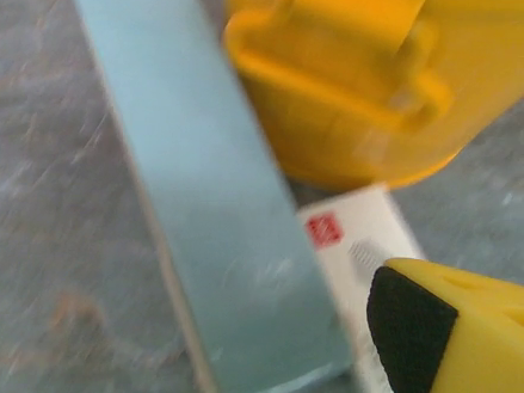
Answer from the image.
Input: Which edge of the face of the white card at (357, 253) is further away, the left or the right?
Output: right
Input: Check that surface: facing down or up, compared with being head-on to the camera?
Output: up
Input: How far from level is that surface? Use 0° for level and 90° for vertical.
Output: 2 deg
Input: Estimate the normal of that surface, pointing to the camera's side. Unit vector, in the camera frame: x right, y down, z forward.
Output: (0.11, -0.26, -0.96)
